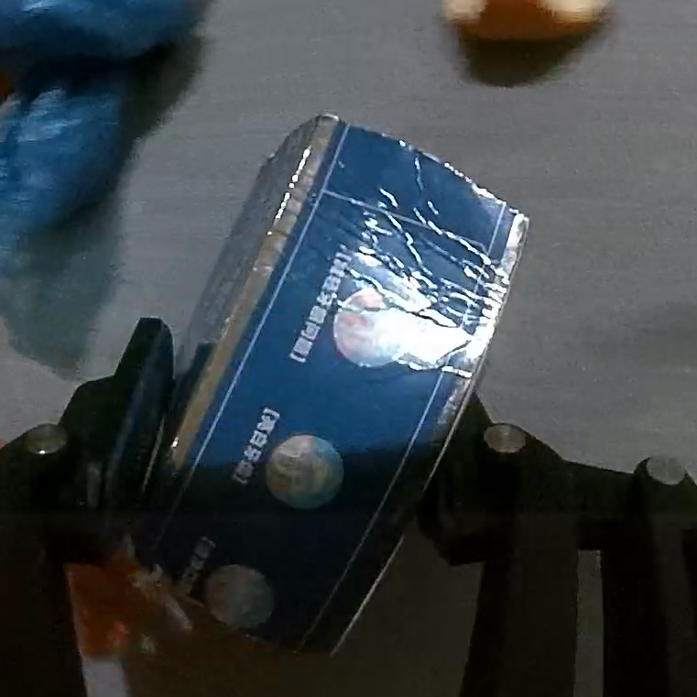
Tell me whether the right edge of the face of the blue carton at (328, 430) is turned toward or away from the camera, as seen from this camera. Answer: Away
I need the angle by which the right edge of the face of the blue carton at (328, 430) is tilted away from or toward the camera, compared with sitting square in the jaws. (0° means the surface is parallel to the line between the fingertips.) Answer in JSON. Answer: {"direction": "away", "degrees": 2}
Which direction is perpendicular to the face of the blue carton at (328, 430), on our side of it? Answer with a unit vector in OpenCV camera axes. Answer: (0.18, 0.04, -0.98)
